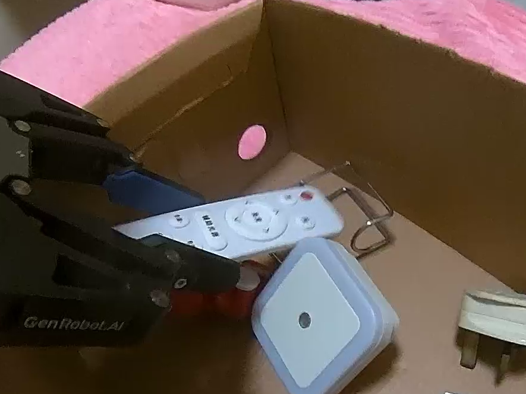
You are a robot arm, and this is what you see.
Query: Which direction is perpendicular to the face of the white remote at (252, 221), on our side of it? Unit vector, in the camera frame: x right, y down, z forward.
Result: [0.24, -0.73, -0.64]
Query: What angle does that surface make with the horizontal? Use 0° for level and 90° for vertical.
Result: 27 degrees
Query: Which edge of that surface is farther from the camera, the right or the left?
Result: Right
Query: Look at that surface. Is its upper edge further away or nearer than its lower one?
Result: Further away
